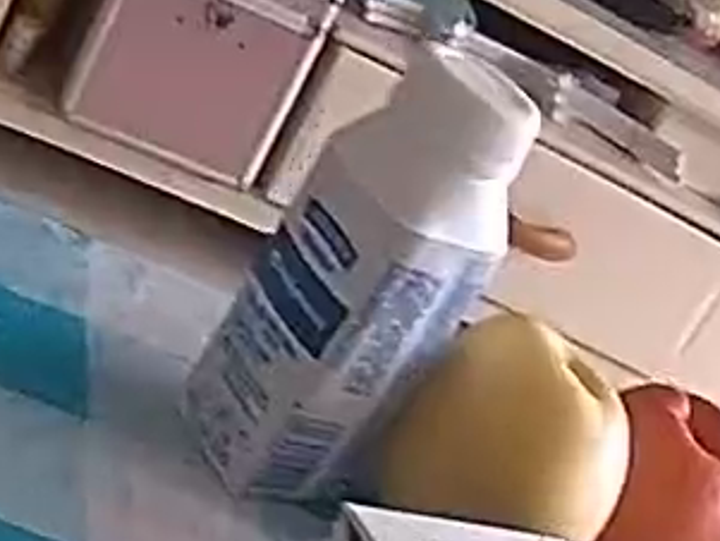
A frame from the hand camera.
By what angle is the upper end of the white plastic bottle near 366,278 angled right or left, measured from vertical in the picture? 30 degrees right.
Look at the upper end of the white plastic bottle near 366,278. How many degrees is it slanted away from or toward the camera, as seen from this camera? 18 degrees toward the camera.
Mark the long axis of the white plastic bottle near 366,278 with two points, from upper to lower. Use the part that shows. 485,60 and 237,491
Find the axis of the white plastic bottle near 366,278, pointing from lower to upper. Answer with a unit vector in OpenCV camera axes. [0.49, -0.82, -0.30]
